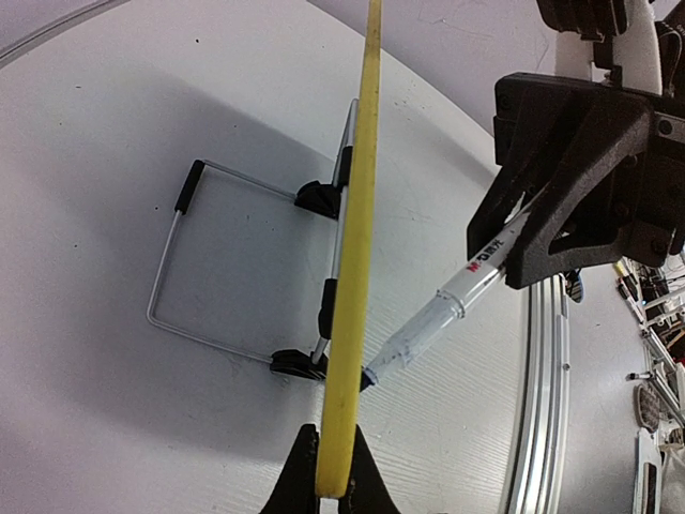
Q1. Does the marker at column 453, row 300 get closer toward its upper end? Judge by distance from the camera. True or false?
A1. False

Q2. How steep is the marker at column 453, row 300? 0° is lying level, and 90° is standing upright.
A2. 22°

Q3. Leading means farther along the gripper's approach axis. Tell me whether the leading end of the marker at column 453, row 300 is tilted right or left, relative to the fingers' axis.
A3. Right

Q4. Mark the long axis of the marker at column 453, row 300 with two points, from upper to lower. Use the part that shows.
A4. column 538, row 205 and column 362, row 389

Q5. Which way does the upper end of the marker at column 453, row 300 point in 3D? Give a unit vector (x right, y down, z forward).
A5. [0.74, -0.60, 0.30]

